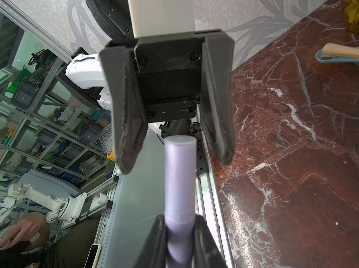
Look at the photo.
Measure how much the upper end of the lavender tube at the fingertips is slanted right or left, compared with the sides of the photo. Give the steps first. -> Ends: upper column 180, row 135; lower column 180, row 267
Result: 0°
